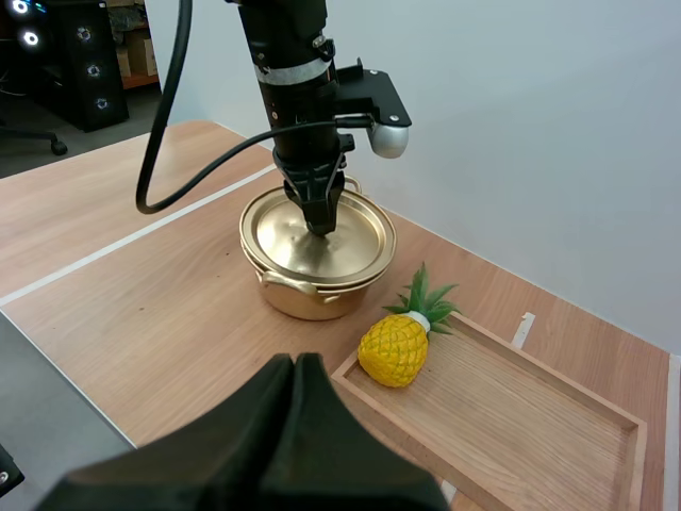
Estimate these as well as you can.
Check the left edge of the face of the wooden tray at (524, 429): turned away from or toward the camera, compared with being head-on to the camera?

Toward

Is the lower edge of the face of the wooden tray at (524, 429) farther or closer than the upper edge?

Closer

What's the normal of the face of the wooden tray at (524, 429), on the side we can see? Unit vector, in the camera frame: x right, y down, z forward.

x=0.14, y=-0.74, z=-0.65

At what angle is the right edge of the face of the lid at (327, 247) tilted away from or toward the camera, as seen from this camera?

Away by 11 degrees

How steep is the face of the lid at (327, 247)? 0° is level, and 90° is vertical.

2 degrees

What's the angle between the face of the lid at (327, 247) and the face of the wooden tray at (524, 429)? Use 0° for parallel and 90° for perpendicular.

1 degree

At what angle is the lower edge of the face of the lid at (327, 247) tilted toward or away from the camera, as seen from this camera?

Toward by 49 degrees

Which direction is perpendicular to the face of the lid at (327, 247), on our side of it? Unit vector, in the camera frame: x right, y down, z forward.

x=0.15, y=-0.73, z=-0.67

